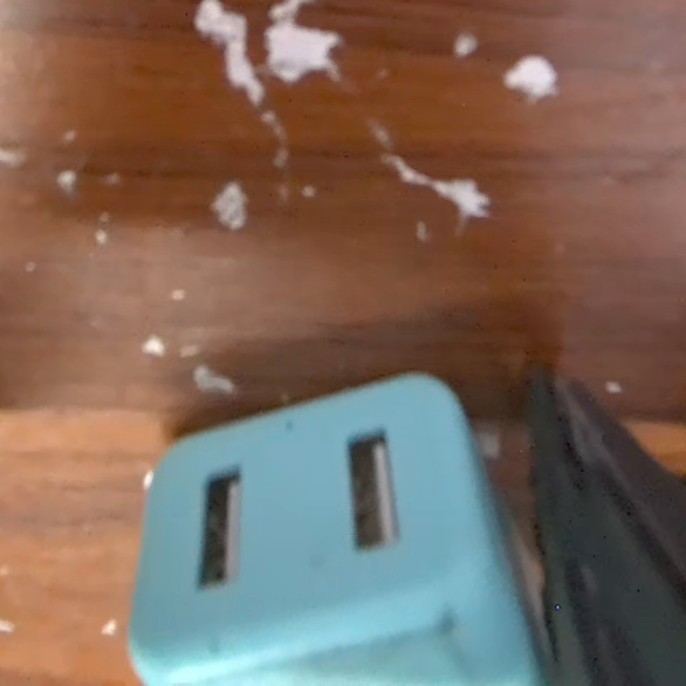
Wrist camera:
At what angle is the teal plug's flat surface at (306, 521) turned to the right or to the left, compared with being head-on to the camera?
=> to the left by 20 deg
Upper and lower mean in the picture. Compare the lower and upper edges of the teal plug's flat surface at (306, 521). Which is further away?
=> the upper edge
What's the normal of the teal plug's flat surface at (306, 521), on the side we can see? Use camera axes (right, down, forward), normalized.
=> x=-0.28, y=-0.58, z=-0.76
